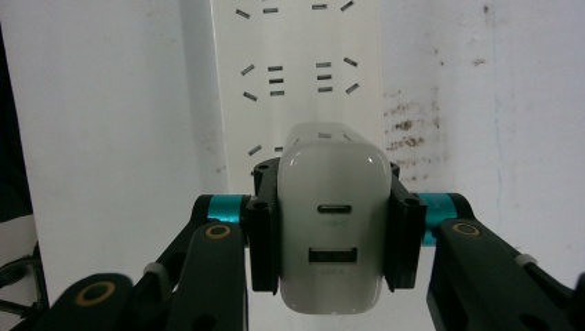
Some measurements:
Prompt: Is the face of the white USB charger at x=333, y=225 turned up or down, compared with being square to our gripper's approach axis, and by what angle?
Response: up by 6 deg

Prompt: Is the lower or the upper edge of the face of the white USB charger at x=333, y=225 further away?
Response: lower

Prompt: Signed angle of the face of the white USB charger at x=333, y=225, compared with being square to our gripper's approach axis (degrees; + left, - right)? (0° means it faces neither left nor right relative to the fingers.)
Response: 0

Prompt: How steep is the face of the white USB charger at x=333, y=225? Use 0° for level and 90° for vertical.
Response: 7 deg

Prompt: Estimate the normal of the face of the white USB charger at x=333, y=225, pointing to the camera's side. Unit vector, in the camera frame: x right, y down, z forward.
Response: (0.01, 0.22, -0.98)

